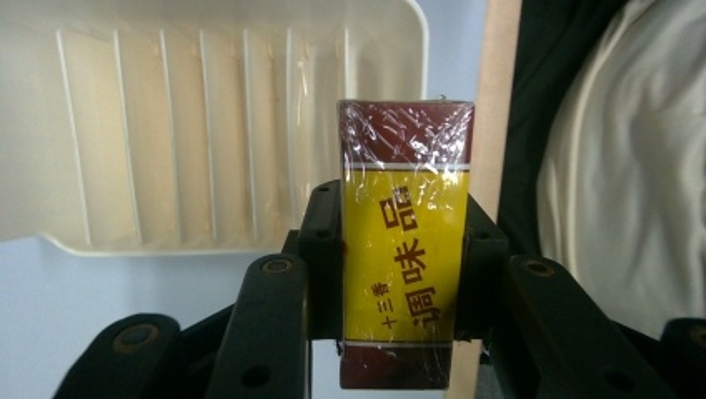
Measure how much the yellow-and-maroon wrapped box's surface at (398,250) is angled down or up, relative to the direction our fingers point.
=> 6° up
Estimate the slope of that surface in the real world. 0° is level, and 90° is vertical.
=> 3°
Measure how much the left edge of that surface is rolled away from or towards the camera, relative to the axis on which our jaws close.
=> 1° away
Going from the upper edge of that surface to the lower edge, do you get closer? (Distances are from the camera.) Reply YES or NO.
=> NO
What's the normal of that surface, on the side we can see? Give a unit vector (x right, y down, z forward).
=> [-0.01, 0.19, -0.98]
